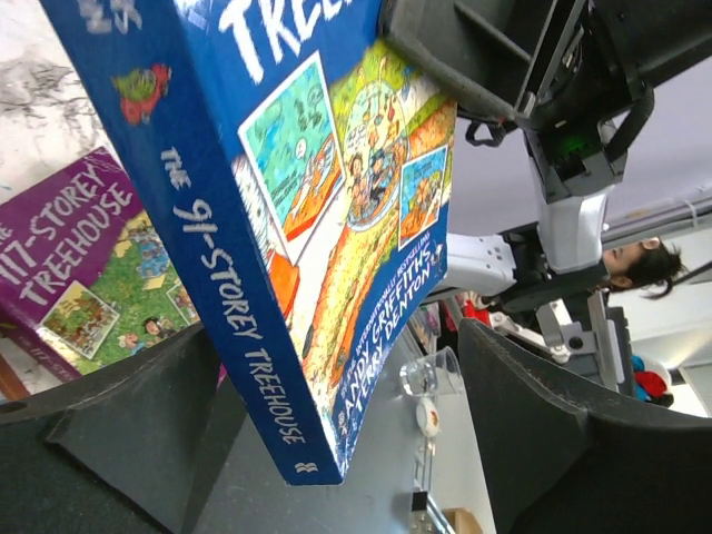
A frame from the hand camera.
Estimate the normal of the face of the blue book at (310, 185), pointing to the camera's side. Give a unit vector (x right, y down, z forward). x=0.91, y=0.16, z=-0.39
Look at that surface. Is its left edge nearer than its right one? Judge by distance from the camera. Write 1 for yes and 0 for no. 1
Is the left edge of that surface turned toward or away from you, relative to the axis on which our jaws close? Toward.
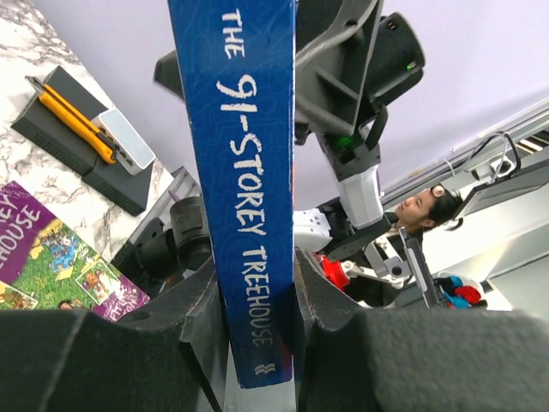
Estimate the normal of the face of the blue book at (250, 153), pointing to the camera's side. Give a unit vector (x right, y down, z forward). x=0.10, y=0.52, z=-0.85
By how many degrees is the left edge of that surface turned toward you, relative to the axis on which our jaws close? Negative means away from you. 6
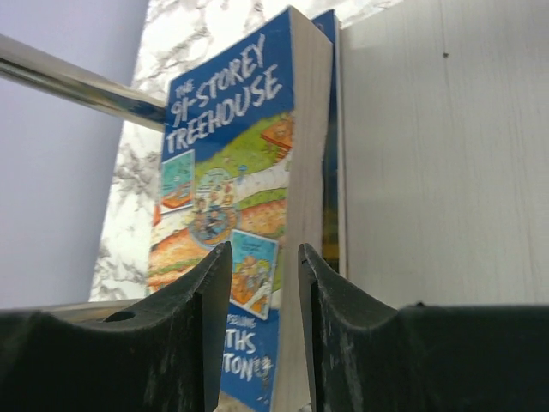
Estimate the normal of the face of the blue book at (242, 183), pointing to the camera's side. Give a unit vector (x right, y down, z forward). x=-0.67, y=-0.10, z=-0.73
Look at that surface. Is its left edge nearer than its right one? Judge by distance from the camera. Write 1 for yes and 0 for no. 0
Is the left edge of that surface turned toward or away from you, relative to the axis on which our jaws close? Away.
